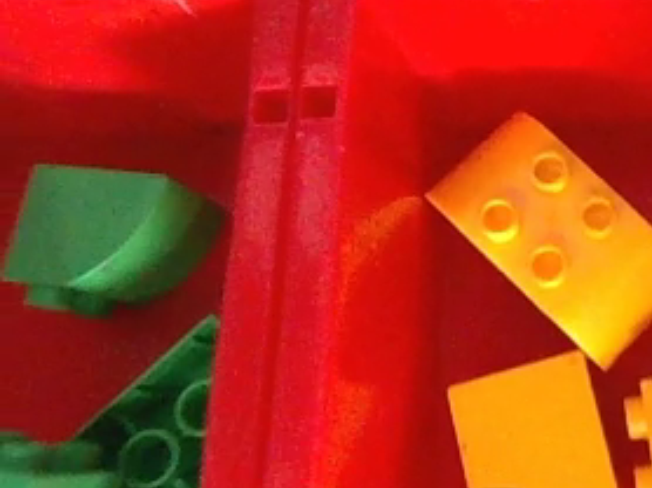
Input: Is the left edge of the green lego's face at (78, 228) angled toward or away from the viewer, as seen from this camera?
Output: away from the viewer
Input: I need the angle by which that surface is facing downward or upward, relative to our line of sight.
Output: upward by 16 degrees
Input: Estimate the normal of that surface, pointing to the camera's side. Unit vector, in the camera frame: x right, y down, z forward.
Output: x=-0.34, y=-0.22, z=-0.91
